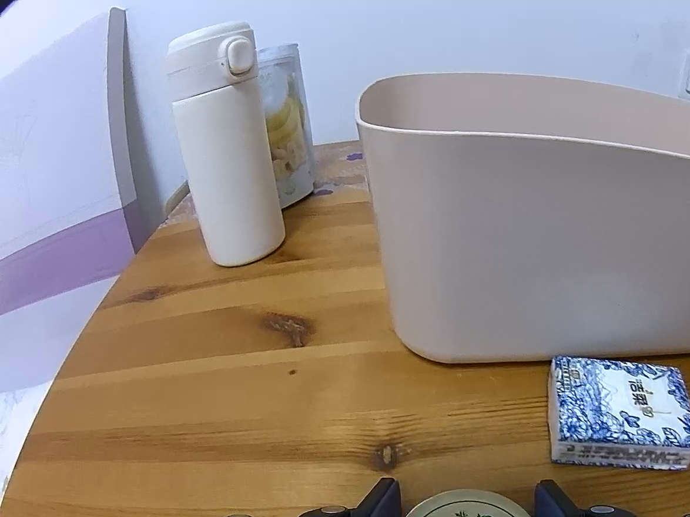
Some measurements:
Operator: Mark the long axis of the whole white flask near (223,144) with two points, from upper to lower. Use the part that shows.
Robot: (205,27) and (253,262)
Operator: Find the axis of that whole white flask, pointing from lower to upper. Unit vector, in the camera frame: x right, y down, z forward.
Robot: (-0.14, -0.83, -0.54)
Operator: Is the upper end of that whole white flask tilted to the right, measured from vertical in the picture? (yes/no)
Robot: No
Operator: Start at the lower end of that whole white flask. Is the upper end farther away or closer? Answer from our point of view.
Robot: Closer
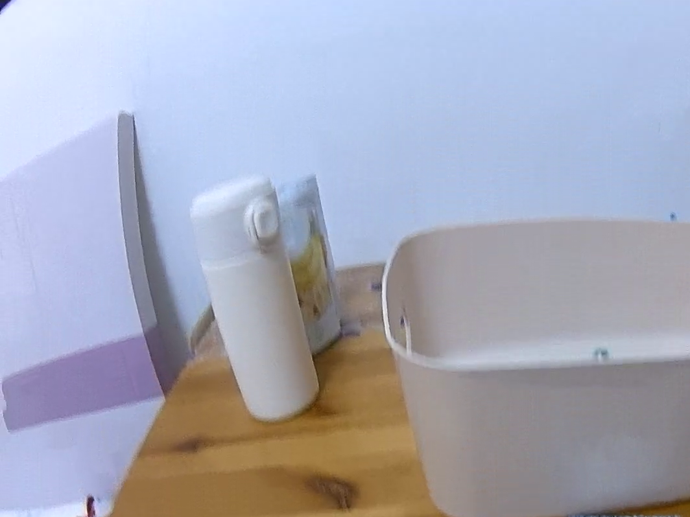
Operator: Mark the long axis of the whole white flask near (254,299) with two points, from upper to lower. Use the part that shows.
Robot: (233,180) and (287,418)
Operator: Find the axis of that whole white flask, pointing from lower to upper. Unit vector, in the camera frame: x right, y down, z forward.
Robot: (-0.13, -0.93, -0.36)
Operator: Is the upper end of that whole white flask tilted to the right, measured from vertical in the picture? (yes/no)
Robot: No
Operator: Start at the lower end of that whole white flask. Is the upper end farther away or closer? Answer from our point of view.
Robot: Closer
